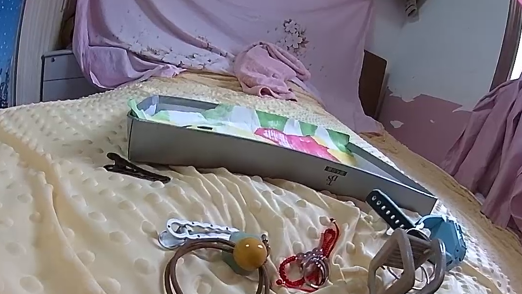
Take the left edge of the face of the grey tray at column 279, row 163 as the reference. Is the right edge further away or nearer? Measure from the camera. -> further away
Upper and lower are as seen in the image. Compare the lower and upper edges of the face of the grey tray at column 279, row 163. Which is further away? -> the lower edge
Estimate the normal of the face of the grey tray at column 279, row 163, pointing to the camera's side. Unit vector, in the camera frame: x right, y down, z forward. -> x=0.20, y=0.38, z=-0.90
